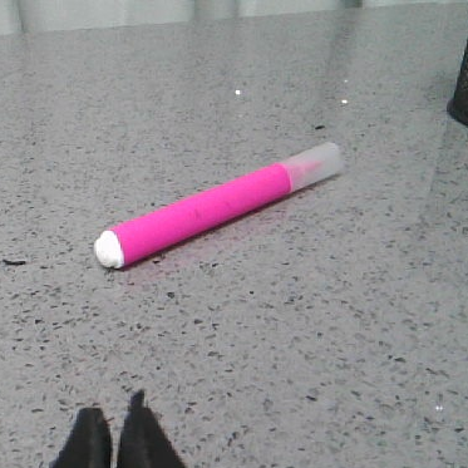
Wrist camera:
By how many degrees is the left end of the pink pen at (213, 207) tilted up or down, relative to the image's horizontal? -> down by 23°
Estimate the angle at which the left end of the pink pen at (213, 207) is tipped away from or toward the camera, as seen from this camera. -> toward the camera by 41°
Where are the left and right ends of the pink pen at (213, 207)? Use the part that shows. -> (97, 256) and (340, 153)
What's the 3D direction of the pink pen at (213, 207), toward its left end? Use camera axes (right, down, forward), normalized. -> x=-0.70, y=0.32, z=-0.63
